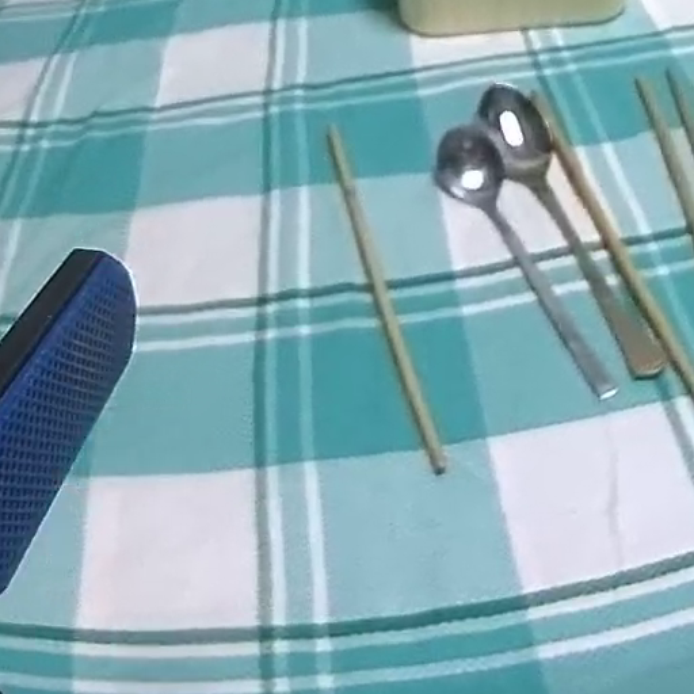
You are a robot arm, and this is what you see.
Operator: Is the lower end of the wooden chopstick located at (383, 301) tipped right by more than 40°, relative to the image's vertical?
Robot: no
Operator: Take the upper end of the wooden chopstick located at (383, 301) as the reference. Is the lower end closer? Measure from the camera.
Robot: yes
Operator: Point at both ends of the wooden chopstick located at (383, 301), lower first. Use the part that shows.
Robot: (441, 474) and (330, 125)
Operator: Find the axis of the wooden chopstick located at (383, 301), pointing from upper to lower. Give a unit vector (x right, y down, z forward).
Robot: x=0.20, y=0.77, z=-0.60
